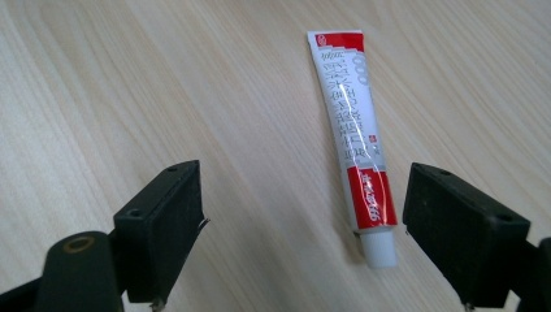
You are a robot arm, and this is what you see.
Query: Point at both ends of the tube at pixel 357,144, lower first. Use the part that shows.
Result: 384,266 and 330,24
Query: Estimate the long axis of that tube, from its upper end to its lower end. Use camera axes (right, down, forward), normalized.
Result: x=0.12, y=0.94, z=-0.31
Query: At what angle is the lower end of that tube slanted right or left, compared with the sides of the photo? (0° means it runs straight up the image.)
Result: 13 degrees right.
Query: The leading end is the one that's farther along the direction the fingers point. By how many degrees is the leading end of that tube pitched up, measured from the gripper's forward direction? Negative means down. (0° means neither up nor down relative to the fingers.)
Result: 54
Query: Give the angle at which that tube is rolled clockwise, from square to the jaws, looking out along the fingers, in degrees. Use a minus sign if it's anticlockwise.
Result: -9
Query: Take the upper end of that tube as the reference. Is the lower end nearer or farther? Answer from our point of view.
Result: Nearer.
